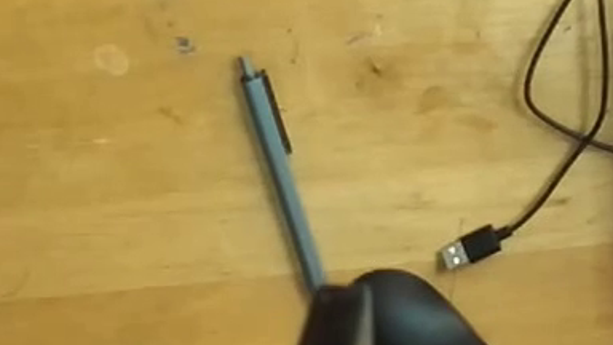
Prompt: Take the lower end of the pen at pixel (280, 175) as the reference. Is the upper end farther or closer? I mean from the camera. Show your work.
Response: Ends: upper (246, 56); lower (315, 293)
Axis, lower to upper (right, down, forward): x=-0.26, y=-0.92, z=-0.29
Result: closer

